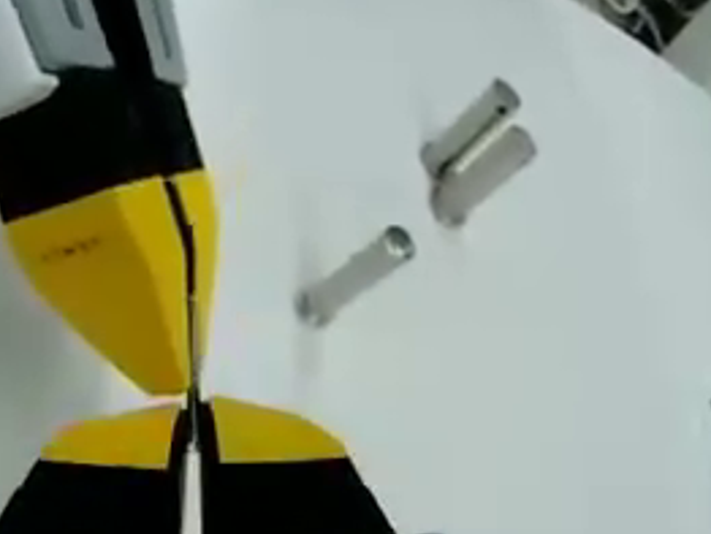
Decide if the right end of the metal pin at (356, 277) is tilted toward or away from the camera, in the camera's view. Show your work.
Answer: Ends: right (409, 235); left (300, 317)
Axis, left to right (right, down, forward): (0.53, -0.41, -0.74)
Result: Toward.
